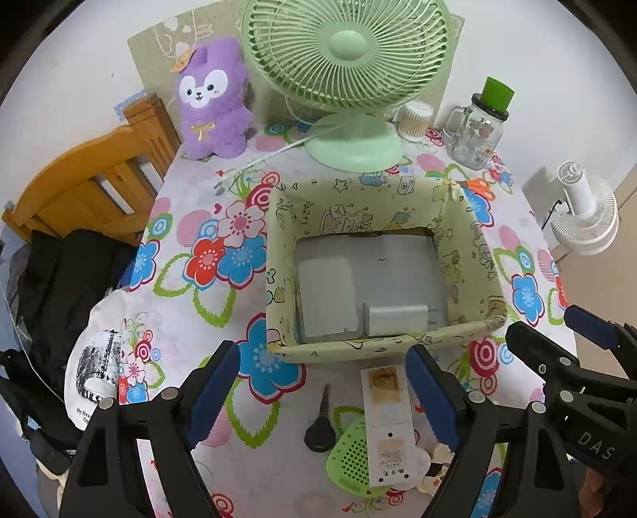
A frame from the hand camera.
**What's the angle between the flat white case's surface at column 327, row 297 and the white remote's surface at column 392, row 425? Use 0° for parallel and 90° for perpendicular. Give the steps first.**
Normal (right, down, forward): (-0.09, -0.45, -0.89)
Other normal: (-0.16, -0.67, -0.73)
Result: 16°

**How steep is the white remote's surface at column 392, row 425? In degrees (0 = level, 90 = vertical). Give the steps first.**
Normal (right, down, forward): (-0.16, -0.67, -0.73)
Up: (-0.01, -0.47, -0.89)
Result: 17°

